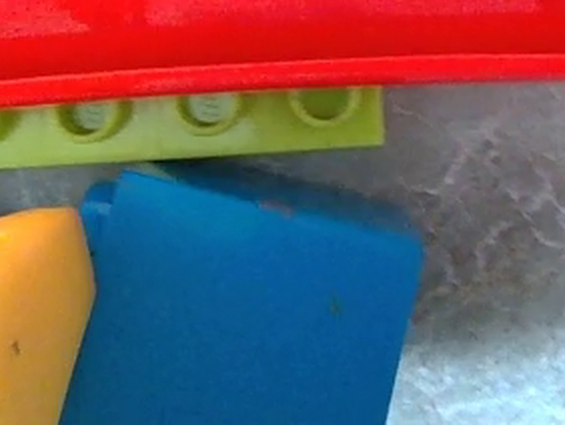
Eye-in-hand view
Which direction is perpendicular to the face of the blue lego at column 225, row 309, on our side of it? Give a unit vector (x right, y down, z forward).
[-0.05, 0.16, -0.99]
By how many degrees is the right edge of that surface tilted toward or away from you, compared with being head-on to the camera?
7° toward
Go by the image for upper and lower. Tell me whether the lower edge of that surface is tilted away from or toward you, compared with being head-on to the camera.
Away
